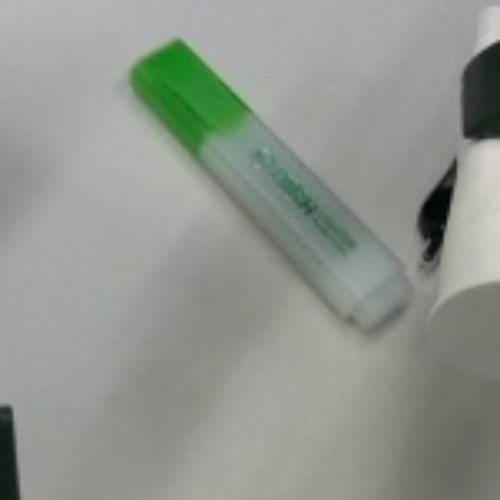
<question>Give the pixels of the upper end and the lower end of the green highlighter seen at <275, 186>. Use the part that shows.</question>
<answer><146, 53> and <395, 312></answer>
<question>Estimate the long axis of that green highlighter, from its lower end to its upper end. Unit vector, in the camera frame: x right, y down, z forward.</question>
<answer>x=-0.64, y=-0.69, z=0.34</answer>
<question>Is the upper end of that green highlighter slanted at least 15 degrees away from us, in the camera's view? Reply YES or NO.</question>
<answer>YES</answer>
